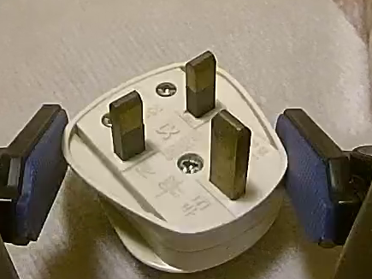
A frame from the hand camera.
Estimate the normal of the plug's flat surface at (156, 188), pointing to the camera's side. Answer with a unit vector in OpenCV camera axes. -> (-0.07, -0.56, -0.83)
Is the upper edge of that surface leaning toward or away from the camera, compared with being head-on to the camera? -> Away.
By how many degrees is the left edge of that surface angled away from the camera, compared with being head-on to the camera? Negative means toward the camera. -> 7
